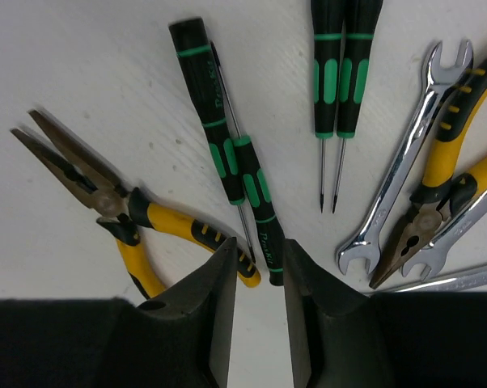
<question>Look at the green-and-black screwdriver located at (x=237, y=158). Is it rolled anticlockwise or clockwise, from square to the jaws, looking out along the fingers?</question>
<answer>Anticlockwise.</answer>
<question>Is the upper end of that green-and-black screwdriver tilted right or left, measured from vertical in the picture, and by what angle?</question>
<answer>Left by 24 deg.</answer>
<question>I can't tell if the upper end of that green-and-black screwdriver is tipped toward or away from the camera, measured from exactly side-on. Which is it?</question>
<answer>Toward the camera.</answer>
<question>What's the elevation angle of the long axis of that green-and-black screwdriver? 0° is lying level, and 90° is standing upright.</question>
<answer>0 deg.</answer>
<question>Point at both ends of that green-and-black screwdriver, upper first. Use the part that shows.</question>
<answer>(x=177, y=22) and (x=290, y=281)</answer>
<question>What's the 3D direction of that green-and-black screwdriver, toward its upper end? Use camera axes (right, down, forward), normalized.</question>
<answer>[-0.38, -0.84, -0.40]</answer>
